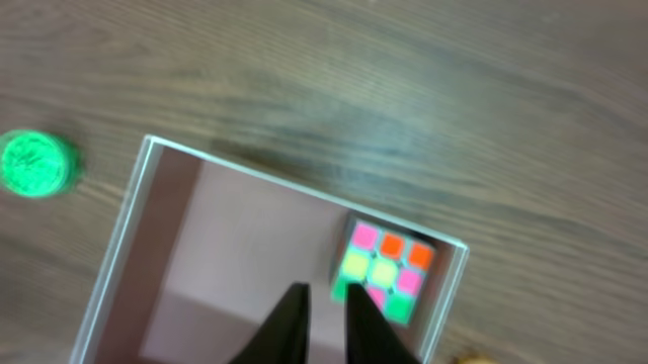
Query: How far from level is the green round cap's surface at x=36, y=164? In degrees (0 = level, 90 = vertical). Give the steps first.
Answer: Normal (right, down, forward): x=0.01, y=0.07, z=-1.00
Up: x=0.00, y=0.03, z=-1.00
Result: 3 deg.
